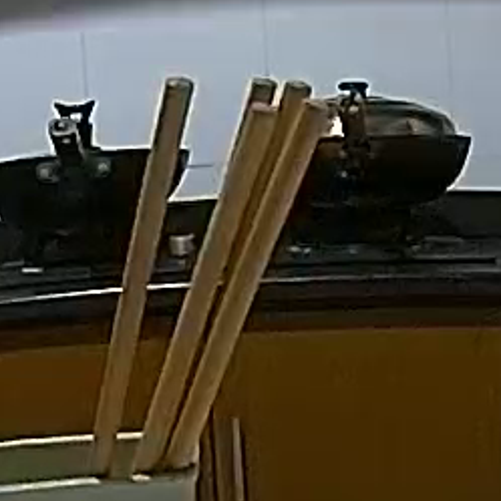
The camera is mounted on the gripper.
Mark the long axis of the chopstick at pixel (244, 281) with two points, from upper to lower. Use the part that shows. (316, 93) and (174, 472)
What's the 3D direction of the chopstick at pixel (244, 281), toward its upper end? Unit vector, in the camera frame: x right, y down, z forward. [0.33, -0.91, -0.24]
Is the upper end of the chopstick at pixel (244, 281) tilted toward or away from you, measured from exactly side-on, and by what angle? 16° toward
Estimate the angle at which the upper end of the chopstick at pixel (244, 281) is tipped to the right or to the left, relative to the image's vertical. 21° right
